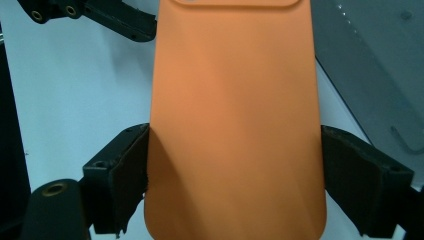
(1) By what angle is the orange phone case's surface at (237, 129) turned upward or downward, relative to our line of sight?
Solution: Upward by 9 deg
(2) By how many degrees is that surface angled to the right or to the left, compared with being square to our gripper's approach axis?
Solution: To the left by 2 deg
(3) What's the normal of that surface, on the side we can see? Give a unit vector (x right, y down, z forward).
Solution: [-0.02, -0.19, -0.98]
